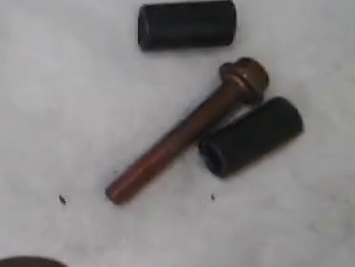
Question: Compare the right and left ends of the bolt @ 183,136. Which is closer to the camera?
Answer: Left.

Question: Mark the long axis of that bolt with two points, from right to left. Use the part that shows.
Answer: 262,66 and 110,199

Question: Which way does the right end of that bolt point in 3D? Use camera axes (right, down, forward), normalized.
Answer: (0.70, -0.63, 0.34)

